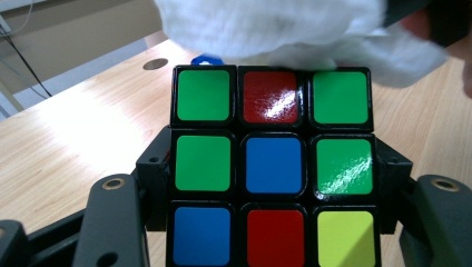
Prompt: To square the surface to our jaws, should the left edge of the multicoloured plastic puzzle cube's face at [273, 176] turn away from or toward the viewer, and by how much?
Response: Turn it toward the viewer by 3°

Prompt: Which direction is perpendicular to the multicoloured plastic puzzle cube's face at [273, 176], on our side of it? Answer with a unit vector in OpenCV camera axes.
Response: [-0.05, -0.08, -1.00]

